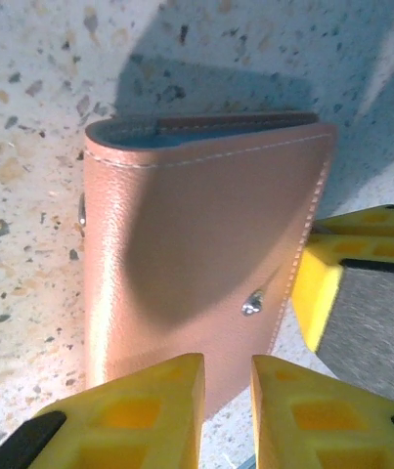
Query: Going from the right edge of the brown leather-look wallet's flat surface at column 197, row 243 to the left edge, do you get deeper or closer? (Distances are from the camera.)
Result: Closer
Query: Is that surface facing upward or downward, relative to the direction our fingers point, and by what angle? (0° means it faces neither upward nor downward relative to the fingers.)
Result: Downward by 11°
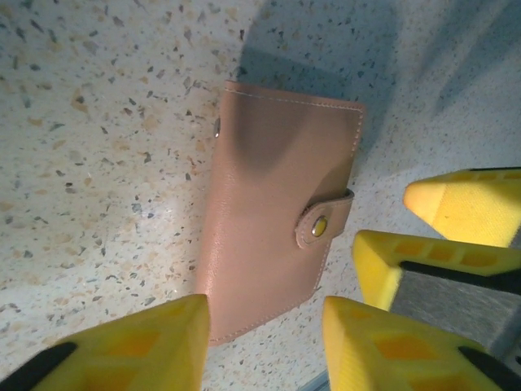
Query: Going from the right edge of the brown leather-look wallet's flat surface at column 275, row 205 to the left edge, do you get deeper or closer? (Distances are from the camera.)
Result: Closer
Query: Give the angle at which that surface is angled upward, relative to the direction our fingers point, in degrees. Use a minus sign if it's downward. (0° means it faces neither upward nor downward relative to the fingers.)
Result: 0
